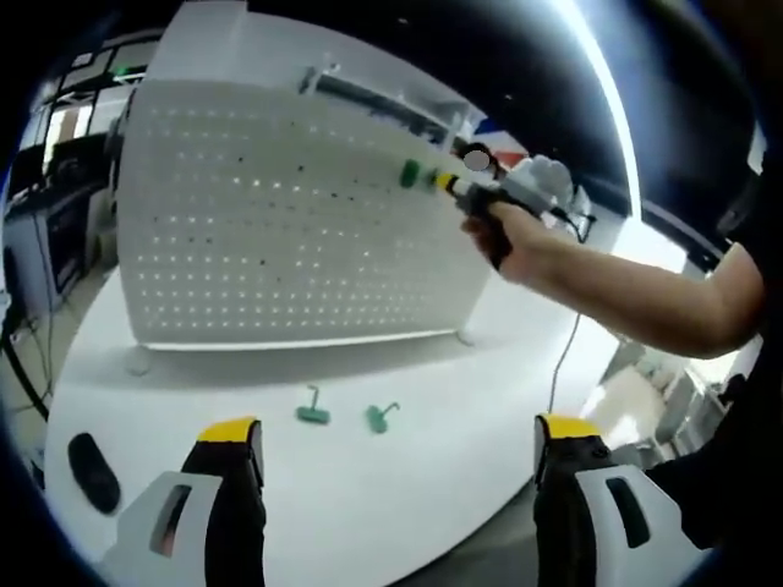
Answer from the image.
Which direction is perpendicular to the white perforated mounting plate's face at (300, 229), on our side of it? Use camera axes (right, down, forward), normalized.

[0.49, 0.52, -0.70]

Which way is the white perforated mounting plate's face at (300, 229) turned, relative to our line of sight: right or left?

Right.

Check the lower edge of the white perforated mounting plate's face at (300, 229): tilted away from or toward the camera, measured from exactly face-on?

Away from the camera.

